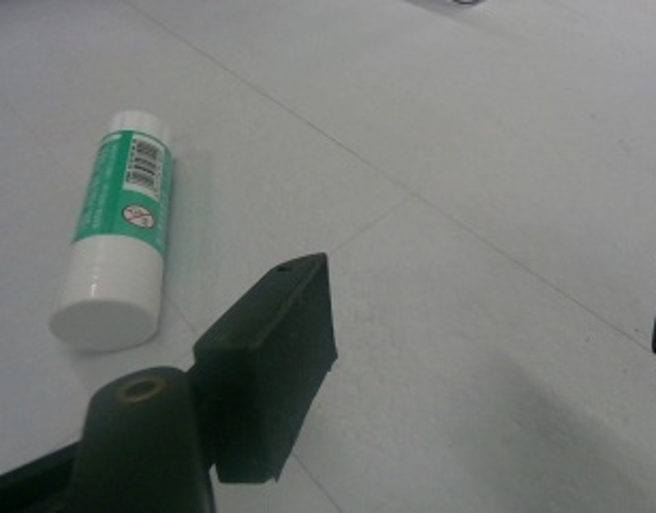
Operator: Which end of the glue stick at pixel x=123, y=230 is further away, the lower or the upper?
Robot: The upper end.
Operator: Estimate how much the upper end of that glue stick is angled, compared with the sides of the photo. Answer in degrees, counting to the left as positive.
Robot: -10
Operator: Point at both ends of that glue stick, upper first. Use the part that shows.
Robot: x=143, y=111 and x=102, y=351
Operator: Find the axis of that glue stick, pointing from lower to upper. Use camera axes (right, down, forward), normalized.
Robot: [-0.13, -0.76, 0.64]
